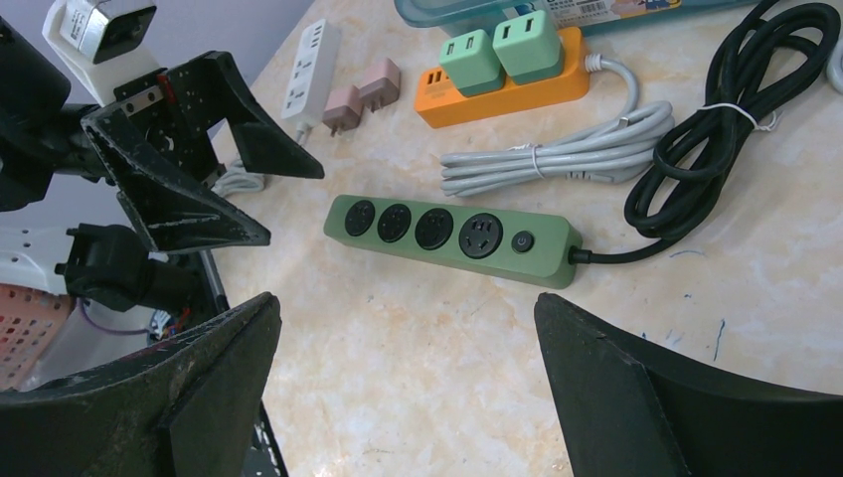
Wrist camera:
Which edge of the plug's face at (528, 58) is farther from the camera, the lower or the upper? lower
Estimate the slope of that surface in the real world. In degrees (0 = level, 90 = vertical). 87 deg
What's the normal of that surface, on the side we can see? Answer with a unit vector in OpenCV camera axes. x=-0.21, y=0.92, z=-0.33
